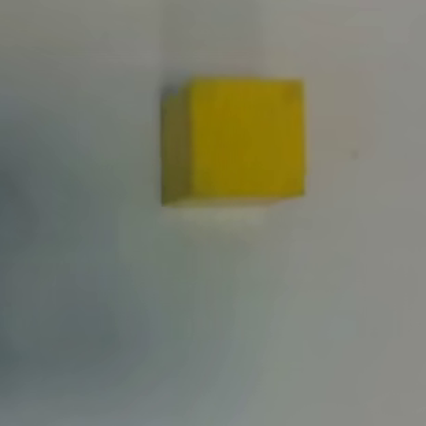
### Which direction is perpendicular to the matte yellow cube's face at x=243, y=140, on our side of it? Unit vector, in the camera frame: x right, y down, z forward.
x=0.26, y=-0.11, z=-0.96

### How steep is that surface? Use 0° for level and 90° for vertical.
3 deg

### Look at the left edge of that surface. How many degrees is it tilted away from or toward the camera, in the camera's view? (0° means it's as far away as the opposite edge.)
17 deg toward the camera

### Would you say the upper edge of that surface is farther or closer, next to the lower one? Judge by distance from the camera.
farther

